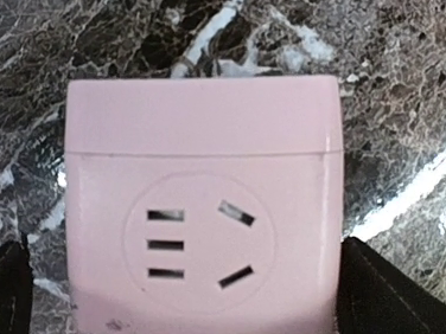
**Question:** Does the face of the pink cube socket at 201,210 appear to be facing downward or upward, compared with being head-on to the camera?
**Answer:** down

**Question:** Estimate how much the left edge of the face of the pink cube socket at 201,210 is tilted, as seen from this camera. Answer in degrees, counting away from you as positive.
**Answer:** 4

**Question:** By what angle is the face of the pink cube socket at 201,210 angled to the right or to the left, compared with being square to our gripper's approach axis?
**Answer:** 8 deg left

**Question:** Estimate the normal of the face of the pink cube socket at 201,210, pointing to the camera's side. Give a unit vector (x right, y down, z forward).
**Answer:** x=-0.02, y=0.11, z=-0.99

